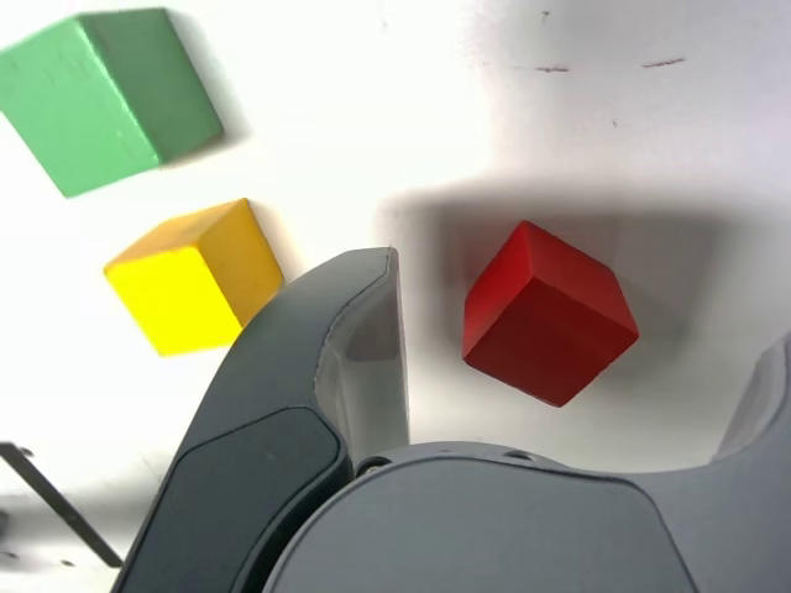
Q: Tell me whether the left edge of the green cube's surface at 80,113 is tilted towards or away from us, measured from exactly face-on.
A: away from us
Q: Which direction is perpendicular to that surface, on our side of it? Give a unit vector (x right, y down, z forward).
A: (-0.13, 0.54, -0.83)
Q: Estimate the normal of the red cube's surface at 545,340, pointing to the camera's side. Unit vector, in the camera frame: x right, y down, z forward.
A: (-0.15, 0.51, -0.84)
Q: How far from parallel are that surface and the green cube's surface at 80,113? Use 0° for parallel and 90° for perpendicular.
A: 2°
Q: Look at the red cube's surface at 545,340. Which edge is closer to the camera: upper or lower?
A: the upper edge
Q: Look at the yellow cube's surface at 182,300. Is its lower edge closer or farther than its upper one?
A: farther
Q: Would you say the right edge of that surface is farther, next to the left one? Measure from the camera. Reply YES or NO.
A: NO
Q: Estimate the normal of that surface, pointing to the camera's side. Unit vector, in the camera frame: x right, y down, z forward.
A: (-0.13, 0.54, -0.83)
